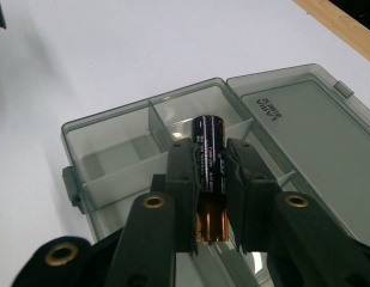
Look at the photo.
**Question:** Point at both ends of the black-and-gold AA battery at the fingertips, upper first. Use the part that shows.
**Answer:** column 209, row 115 and column 214, row 242

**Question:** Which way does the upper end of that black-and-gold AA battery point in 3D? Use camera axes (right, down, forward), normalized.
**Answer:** [-0.01, -0.95, 0.30]

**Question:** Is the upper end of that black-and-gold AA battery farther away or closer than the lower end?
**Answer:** Farther away

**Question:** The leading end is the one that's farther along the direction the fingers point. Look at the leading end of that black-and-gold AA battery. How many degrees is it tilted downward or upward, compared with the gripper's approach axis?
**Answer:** Upward by 54°

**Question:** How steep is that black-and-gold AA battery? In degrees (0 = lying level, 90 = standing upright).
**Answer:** 15°

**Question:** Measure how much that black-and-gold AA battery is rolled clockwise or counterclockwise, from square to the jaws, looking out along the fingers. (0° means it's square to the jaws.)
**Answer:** Counterclockwise by 1°

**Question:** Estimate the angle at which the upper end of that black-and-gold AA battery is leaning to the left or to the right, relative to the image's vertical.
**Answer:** To the left by 3°

